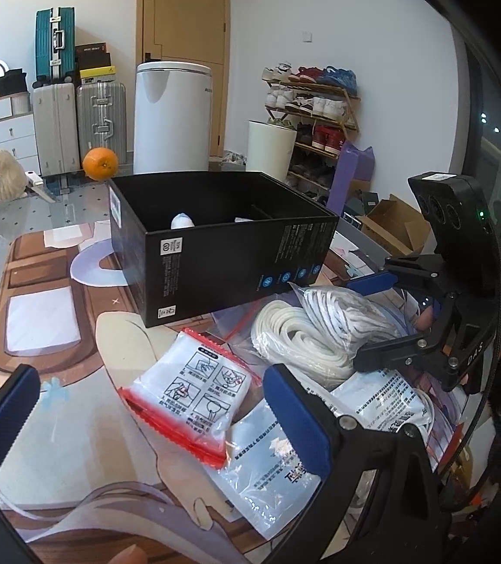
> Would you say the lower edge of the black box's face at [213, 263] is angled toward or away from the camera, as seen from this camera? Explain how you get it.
Normal (right, down, forward): (0.56, 0.59, -0.58)
Result: away
